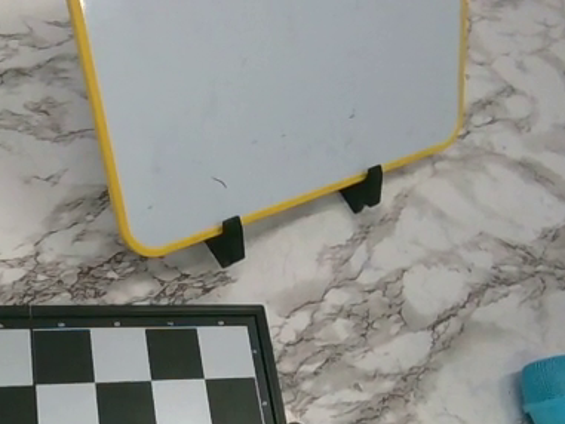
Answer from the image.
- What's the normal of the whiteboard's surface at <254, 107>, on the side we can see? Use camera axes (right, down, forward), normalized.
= x=0.70, y=0.07, z=-0.71
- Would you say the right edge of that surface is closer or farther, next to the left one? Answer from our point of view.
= Farther
